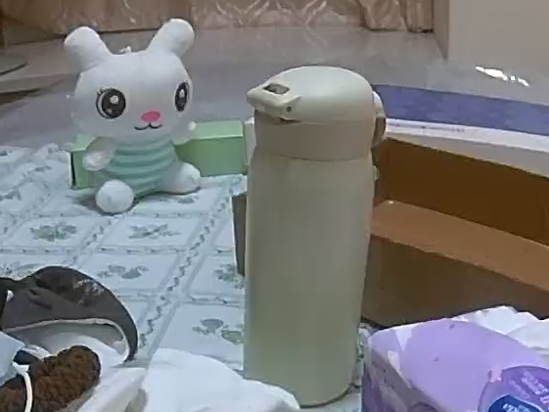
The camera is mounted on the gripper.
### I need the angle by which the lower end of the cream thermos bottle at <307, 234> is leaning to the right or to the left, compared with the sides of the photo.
To the left by 6°.

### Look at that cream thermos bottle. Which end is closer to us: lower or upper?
The upper end.

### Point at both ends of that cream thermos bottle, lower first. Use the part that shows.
<290, 404> and <322, 66>

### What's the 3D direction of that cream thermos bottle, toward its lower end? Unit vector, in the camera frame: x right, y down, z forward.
[-0.07, 0.94, 0.32]

